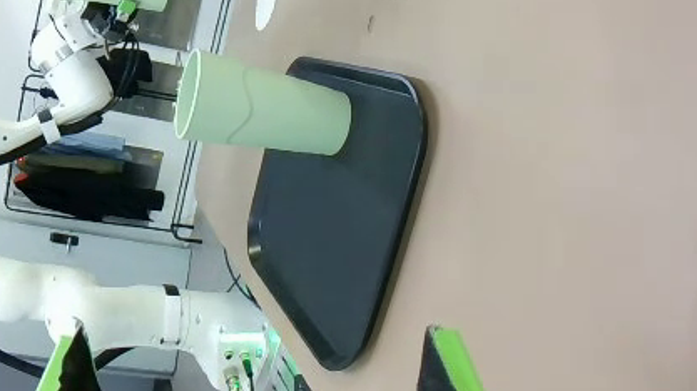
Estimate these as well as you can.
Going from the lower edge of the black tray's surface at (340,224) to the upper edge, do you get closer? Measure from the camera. Nope
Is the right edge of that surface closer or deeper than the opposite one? Closer
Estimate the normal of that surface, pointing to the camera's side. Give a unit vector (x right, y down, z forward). (-0.88, -0.14, -0.46)
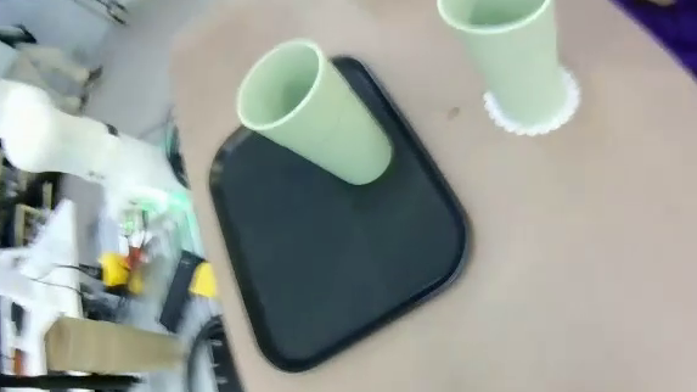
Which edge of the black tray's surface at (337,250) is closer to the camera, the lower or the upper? Lower
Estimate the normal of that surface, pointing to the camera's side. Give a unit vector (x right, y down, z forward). (-0.49, -0.35, -0.80)
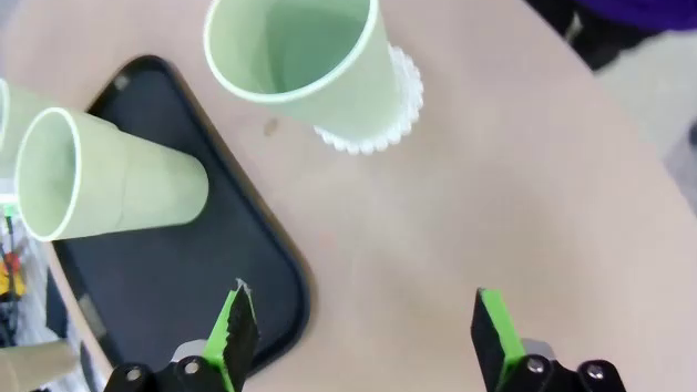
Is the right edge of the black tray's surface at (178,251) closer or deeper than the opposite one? Closer
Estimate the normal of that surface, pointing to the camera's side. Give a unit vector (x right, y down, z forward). (-0.26, -0.04, -0.96)
